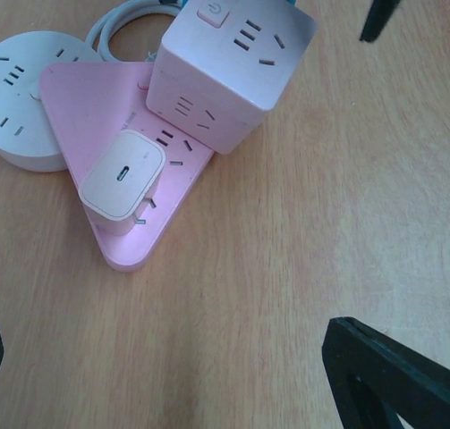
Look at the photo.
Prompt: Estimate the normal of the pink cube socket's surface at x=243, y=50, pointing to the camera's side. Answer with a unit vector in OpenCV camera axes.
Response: [0.32, -0.16, -0.93]

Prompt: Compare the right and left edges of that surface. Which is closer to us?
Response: Left

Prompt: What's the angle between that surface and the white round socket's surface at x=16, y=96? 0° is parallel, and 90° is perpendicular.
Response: 10 degrees

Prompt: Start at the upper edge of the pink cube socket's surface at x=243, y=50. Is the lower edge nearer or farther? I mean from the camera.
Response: Nearer

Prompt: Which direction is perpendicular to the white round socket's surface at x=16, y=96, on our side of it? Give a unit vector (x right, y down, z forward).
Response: [0.19, -0.28, -0.94]

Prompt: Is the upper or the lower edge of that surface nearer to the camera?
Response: Lower

